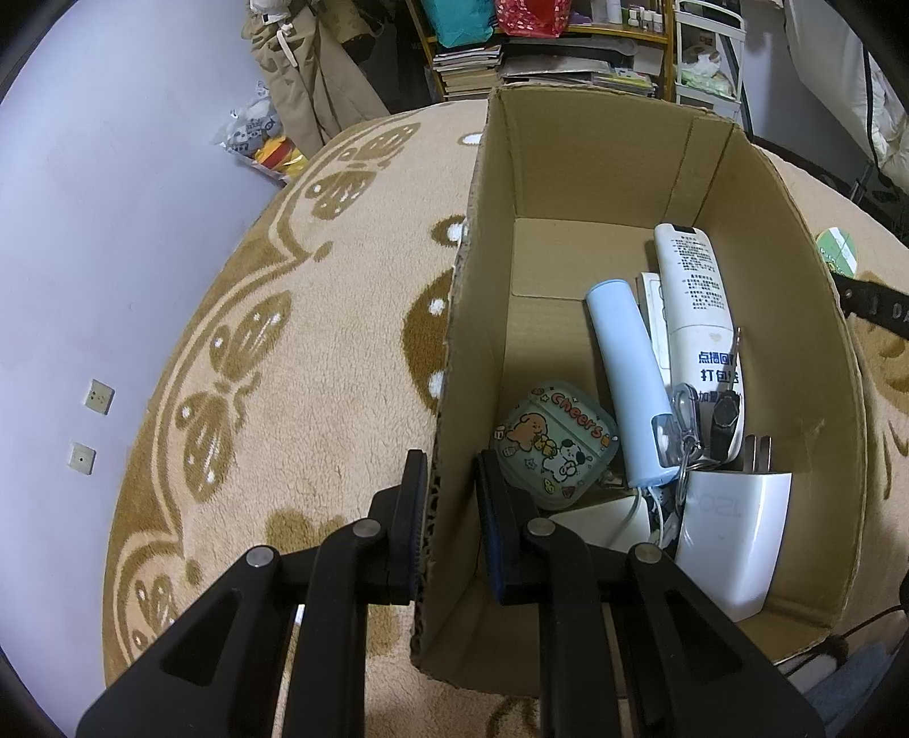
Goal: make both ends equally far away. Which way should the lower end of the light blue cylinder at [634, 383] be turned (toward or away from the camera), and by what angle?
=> Turn it away from the camera by 26 degrees.
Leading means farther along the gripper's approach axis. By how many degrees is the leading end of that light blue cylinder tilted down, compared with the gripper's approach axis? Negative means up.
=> -46
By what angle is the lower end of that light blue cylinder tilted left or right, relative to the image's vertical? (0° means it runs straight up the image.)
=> Right by 12 degrees.
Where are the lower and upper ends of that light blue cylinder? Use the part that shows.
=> [650, 487] and [607, 280]
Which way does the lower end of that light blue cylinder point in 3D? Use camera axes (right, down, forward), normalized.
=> (-0.03, 0.88, -0.48)
